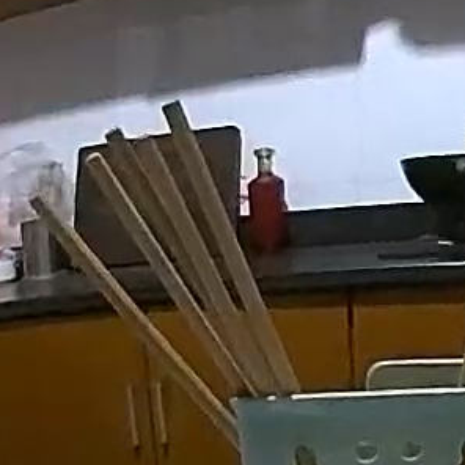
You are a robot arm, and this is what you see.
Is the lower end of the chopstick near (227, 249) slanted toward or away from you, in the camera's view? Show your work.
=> Ends: lower (293, 394); upper (166, 103)
Axis, upper to lower (right, down, forward): [0.40, 0.89, 0.19]
Result: Away
